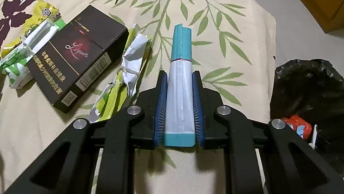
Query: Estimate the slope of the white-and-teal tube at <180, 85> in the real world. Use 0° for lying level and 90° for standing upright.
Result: 3°
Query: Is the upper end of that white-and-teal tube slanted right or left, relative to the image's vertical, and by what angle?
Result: Right by 1°
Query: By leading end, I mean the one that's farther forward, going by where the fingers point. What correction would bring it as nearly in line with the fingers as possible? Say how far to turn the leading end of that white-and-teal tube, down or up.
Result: Turn it down by 31°
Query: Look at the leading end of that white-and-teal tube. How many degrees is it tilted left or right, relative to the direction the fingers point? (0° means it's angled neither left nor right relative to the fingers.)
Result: Right by 1°
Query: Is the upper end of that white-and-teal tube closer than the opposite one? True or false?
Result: False
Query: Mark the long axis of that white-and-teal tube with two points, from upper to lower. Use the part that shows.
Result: <181, 24> and <179, 146>
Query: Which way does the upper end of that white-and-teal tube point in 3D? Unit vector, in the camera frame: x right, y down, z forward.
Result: x=0.04, y=-0.92, z=0.39
